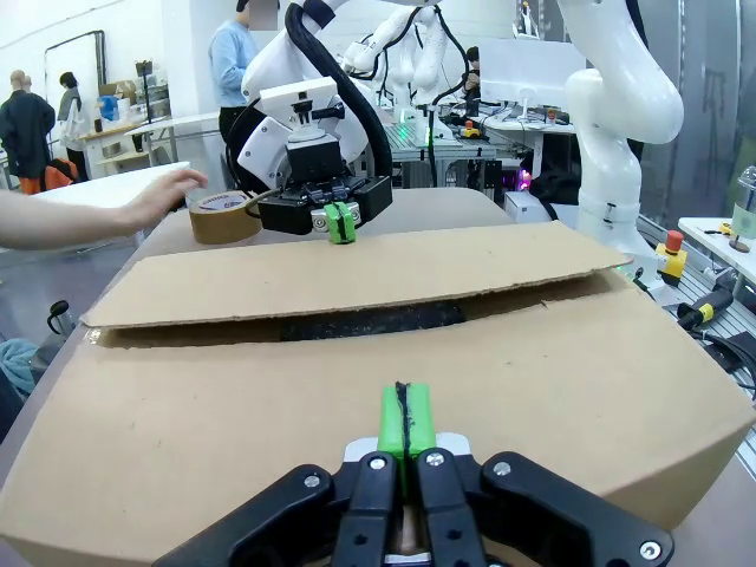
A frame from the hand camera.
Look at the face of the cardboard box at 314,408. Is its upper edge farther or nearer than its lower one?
farther
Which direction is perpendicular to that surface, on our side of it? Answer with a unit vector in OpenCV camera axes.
[-0.02, -0.87, -0.50]
